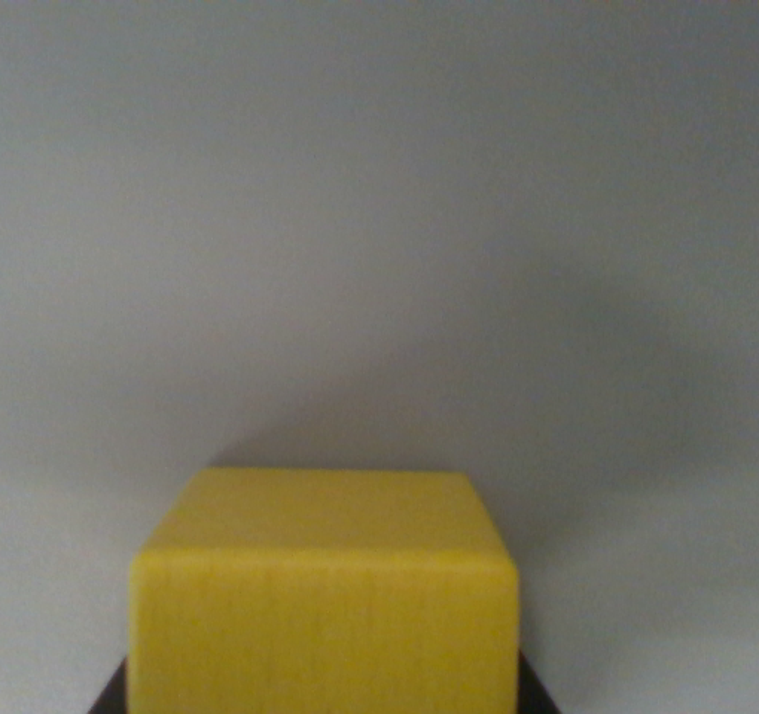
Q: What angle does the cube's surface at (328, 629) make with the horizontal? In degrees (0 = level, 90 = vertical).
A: 9°.
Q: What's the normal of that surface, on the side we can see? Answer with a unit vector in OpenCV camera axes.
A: x=0.04, y=-0.04, z=-1.00
